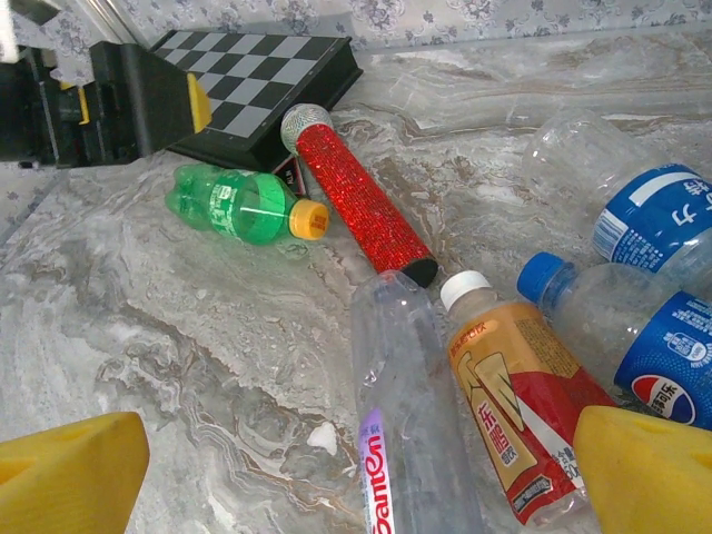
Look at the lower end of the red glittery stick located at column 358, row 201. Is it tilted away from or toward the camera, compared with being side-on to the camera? toward the camera
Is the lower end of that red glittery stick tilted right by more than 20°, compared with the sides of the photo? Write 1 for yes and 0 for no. 1
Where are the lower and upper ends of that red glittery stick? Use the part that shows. column 423, row 288 and column 290, row 109
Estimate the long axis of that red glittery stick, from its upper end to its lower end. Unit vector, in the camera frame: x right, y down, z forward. x=0.43, y=0.67, z=-0.60
